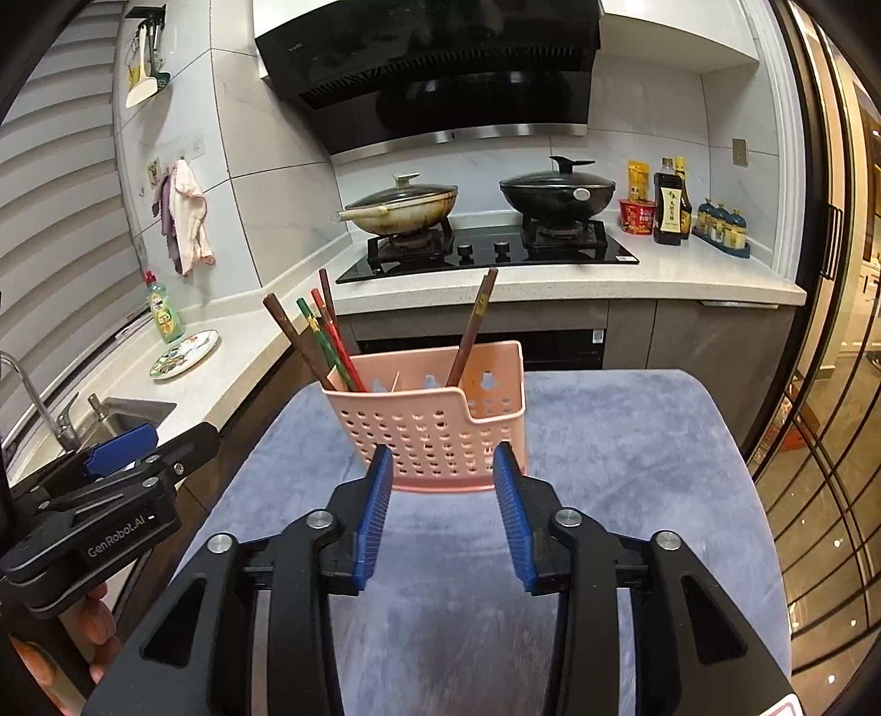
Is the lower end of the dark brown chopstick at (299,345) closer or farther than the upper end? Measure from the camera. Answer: farther
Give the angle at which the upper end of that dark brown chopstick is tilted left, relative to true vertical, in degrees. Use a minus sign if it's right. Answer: 11
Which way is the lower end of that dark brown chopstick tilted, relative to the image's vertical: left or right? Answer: right
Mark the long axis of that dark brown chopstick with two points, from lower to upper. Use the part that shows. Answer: (334,394) and (266,295)
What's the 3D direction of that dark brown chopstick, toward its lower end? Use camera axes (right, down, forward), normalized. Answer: x=0.35, y=0.75, z=0.56
